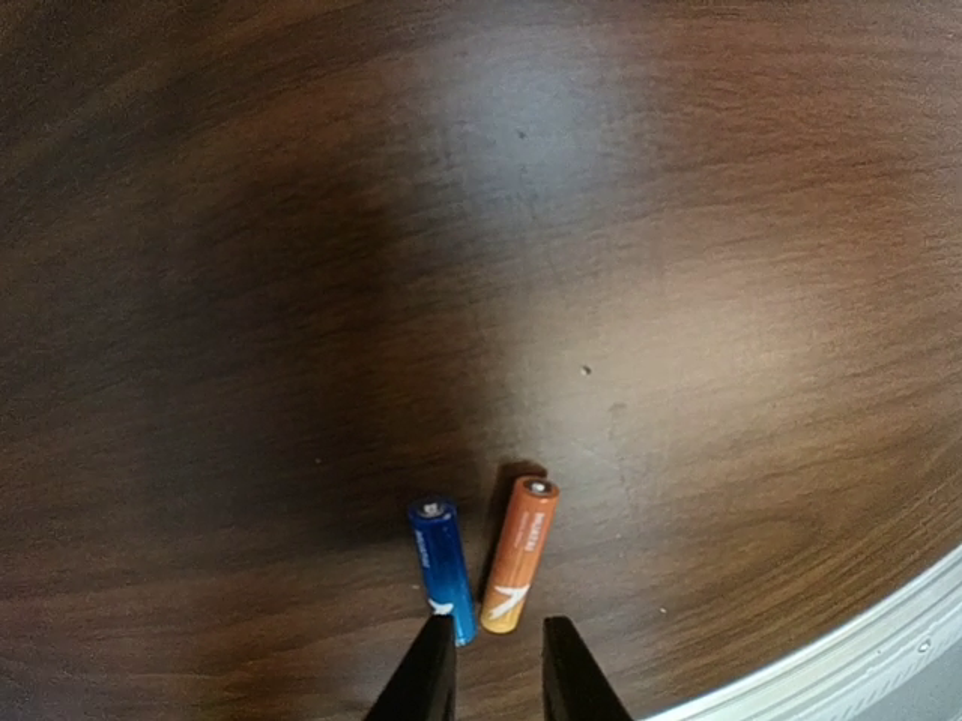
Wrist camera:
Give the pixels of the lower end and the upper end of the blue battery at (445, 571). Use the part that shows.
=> (467, 643) and (426, 498)
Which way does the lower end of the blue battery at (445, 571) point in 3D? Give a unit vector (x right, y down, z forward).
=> (0.16, 0.94, 0.31)
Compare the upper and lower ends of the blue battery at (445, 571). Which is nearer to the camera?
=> Upper
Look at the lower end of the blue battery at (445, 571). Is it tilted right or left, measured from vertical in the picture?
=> Right
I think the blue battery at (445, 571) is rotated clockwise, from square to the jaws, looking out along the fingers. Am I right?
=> No
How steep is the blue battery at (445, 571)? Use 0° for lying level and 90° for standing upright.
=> 1 degree
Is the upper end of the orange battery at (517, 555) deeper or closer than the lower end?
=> Closer
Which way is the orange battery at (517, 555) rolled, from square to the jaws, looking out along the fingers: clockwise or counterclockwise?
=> Clockwise
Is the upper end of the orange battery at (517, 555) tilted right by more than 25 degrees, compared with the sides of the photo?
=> No
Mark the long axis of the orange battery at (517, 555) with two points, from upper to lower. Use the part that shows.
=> (538, 476) and (495, 632)
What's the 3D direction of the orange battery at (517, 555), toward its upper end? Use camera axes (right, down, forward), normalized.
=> (0.19, -0.95, -0.25)
